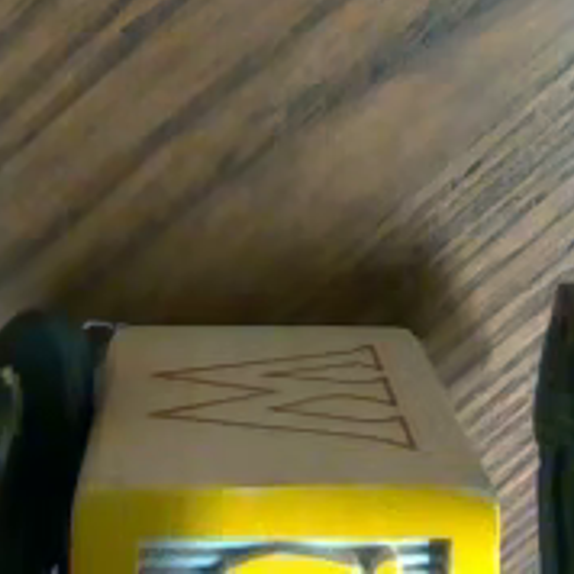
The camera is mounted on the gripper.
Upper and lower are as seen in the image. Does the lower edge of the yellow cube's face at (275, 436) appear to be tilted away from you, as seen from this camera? no
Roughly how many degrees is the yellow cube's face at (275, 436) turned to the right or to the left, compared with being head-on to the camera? 5° right
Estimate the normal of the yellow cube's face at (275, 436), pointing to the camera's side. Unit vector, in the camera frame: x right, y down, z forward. x=0.04, y=-0.94, z=-0.33
